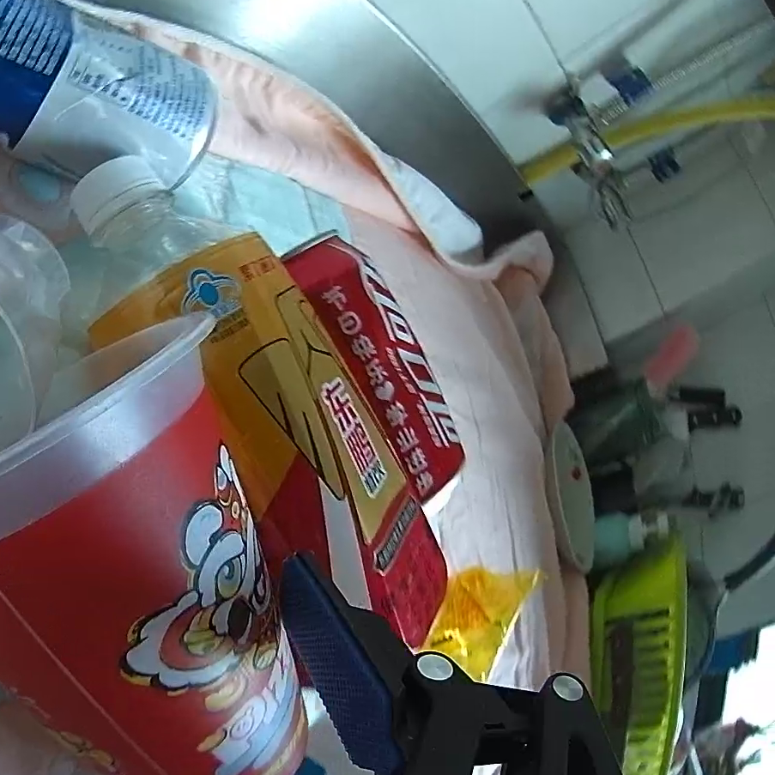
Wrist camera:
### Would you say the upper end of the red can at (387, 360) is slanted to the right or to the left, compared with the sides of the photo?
To the left

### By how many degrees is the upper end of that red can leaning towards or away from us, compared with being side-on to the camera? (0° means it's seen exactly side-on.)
Towards us by 10°

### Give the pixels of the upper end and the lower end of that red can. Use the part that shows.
(314, 234) and (447, 492)

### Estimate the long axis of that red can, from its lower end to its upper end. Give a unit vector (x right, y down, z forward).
[-0.46, -0.87, -0.20]

